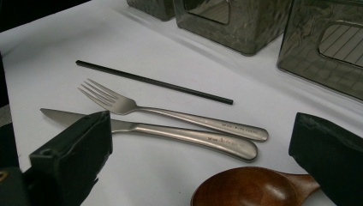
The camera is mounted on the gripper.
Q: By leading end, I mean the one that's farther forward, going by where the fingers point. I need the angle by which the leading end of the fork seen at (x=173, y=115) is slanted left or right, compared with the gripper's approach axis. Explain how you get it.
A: Ends: left (x=76, y=94); right (x=268, y=135)
Axis, right to left (right, down, forward): (-0.91, -0.17, 0.37)
Fingers: (-0.01, -0.29, 0.96)
Result: 66 degrees left
